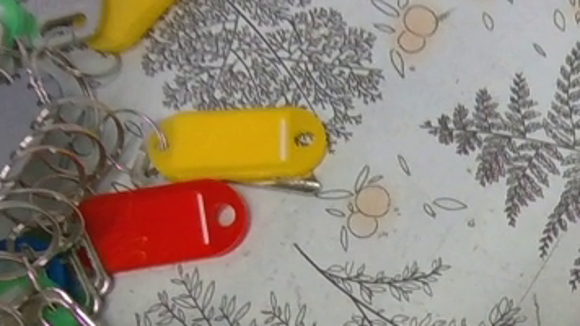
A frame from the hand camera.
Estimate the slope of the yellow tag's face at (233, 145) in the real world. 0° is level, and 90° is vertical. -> 5 degrees.
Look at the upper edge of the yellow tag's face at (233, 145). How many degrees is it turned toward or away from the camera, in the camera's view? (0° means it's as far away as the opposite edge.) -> 35 degrees away.
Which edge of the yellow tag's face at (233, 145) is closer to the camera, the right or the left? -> Right.
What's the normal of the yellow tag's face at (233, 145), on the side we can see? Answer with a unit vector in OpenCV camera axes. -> [-0.24, -0.53, -0.81]
